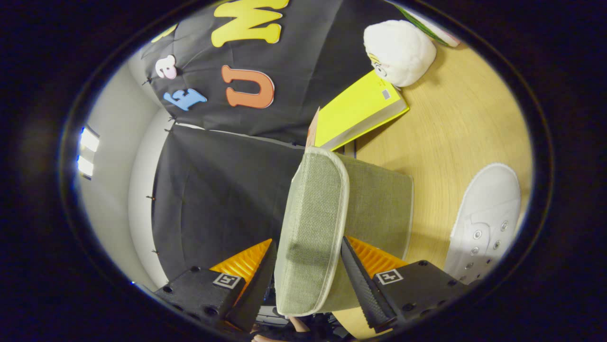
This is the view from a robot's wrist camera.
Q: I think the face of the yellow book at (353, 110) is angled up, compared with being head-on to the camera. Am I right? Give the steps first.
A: Normal (right, down, forward): [-0.87, -0.26, -0.41]
Result: yes
